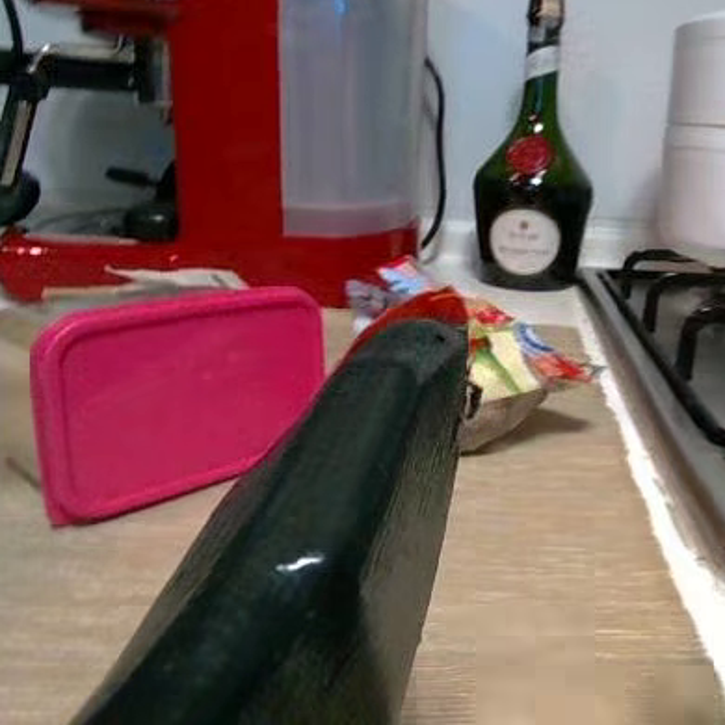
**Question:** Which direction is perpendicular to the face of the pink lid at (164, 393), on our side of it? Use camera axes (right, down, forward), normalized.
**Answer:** x=0.62, y=0.13, z=-0.77

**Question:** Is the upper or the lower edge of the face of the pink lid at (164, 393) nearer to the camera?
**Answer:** The upper edge.

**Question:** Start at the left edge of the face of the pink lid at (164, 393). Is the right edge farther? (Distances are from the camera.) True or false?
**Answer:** True.

